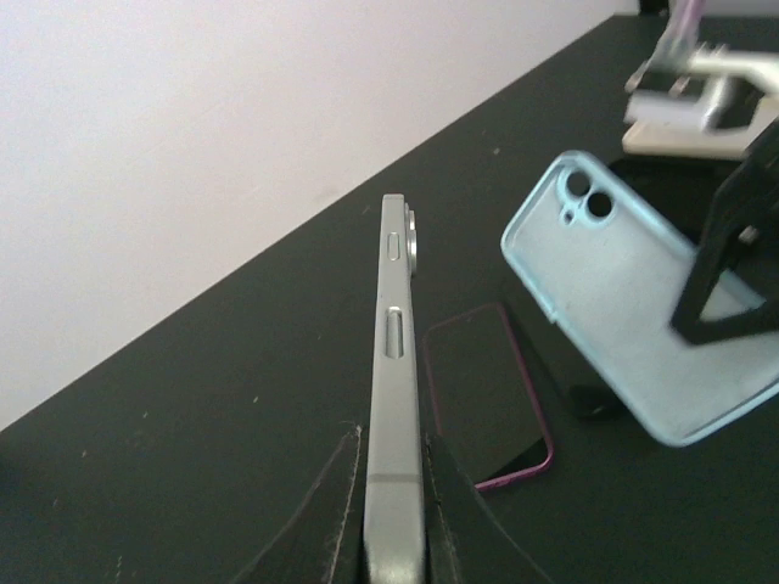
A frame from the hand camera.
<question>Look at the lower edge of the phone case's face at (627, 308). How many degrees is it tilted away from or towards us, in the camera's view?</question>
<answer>8 degrees away</answer>
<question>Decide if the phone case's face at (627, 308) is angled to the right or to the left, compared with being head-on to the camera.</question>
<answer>left</answer>
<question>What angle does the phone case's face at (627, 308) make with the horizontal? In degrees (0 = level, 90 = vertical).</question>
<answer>50 degrees</answer>
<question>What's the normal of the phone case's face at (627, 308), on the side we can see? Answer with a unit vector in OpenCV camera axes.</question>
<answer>(-0.79, 0.10, -0.60)</answer>
